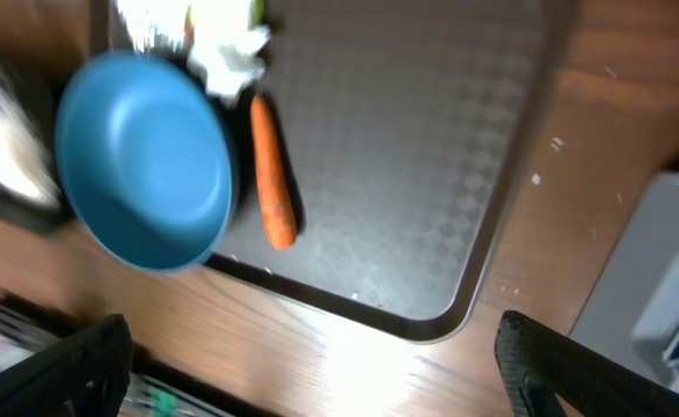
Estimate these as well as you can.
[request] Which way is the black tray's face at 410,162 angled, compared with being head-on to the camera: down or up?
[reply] Down
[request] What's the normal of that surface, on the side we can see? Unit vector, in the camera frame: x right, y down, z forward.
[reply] x=-0.28, y=0.26, z=-0.92
